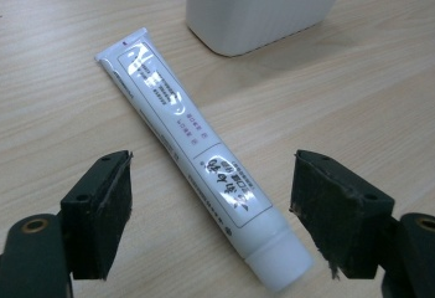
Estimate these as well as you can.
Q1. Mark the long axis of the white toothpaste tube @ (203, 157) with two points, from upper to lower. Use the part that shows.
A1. (118, 38) and (291, 282)

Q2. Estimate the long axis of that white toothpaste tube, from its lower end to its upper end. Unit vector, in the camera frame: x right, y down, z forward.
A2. [-0.55, -0.73, 0.39]

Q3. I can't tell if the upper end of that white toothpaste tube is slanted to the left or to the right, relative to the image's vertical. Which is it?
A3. Left

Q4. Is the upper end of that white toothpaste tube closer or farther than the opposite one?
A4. Farther

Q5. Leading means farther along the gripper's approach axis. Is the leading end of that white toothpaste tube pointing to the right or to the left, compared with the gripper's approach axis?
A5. Left

